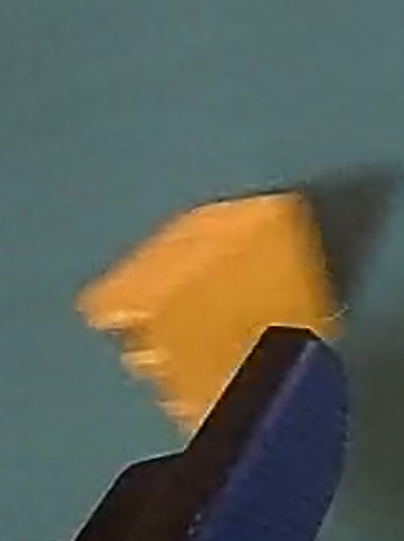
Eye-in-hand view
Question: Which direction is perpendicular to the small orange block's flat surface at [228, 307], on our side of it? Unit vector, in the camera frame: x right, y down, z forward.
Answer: [0.56, 0.60, -0.57]

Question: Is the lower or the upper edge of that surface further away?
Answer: Lower.

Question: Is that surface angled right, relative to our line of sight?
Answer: Yes.

